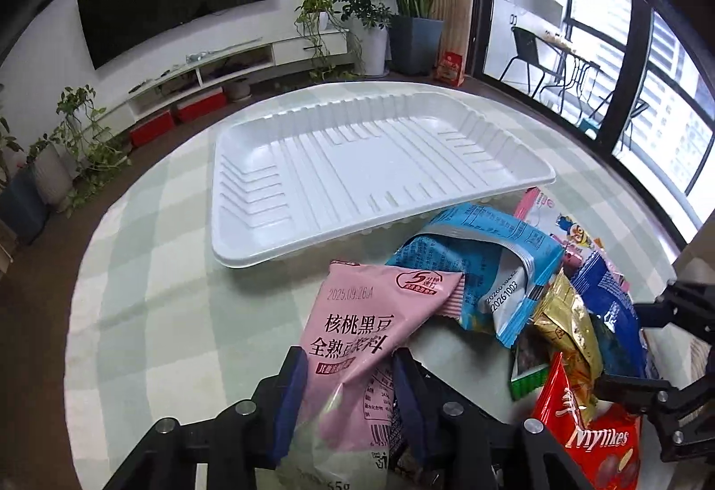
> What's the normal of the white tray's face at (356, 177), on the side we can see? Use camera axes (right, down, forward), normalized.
x=-0.01, y=-0.63, z=-0.77
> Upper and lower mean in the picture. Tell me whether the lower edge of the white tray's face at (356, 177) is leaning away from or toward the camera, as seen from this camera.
toward the camera
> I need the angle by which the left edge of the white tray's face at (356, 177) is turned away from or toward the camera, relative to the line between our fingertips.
3 degrees away from the camera
